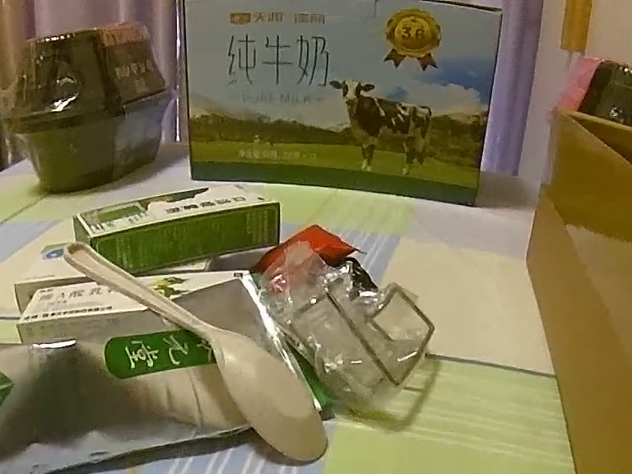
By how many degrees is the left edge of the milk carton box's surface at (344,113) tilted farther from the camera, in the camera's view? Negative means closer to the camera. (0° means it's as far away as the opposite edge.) 8
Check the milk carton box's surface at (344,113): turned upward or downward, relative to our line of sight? downward
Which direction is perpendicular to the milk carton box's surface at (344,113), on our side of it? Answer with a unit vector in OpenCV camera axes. x=-0.18, y=0.35, z=-0.92
